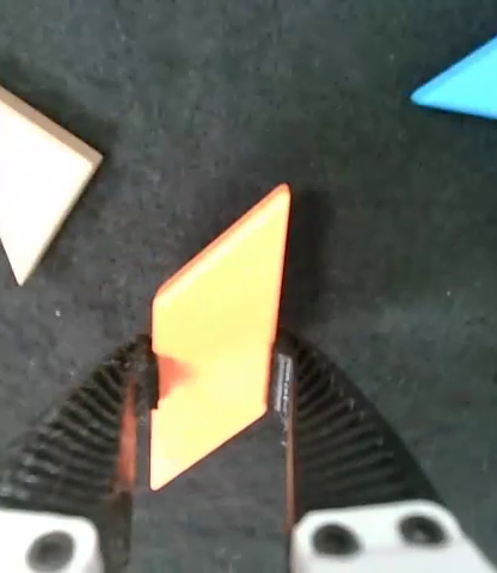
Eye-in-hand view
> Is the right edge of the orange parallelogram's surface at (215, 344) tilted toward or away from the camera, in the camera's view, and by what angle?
toward the camera by 5 deg
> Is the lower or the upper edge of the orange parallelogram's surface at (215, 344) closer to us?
the upper edge
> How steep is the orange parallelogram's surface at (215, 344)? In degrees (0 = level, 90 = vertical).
2 deg
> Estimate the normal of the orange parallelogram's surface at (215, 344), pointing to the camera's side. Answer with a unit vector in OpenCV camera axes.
(-0.02, 0.49, -0.87)
